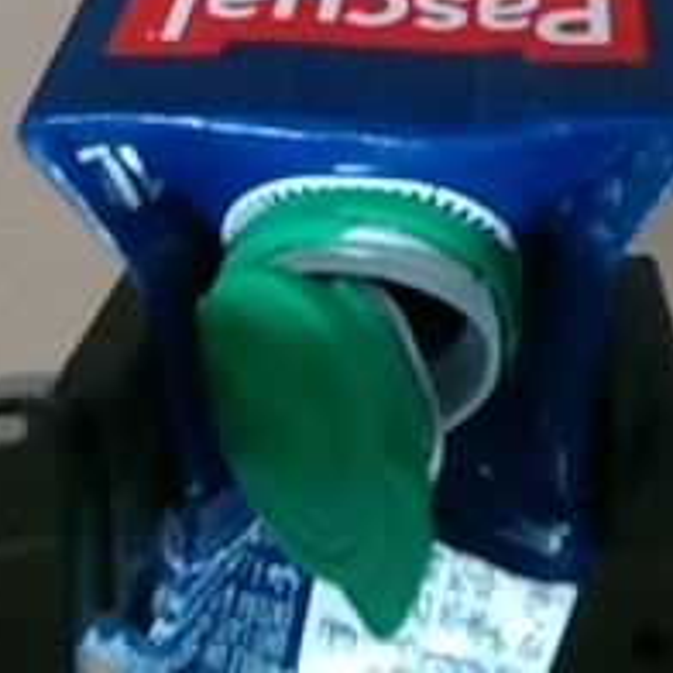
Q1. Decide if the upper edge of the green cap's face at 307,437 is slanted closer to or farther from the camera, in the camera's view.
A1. Closer.

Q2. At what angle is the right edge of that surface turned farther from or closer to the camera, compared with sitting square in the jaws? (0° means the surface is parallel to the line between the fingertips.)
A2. 26 deg closer.

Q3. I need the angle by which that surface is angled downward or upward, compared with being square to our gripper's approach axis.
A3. 9 deg down.

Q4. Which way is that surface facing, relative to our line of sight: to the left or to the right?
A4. Left.

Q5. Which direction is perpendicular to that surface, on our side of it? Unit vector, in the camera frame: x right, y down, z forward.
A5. (-0.52, 0.49, -0.70)

